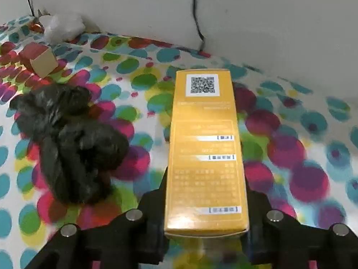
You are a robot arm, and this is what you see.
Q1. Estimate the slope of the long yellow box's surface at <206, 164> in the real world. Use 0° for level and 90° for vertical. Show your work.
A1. Normal (right, down, forward): (-0.08, -0.55, -0.83)
Up: (-0.09, -0.58, -0.81)
Result: 2 degrees

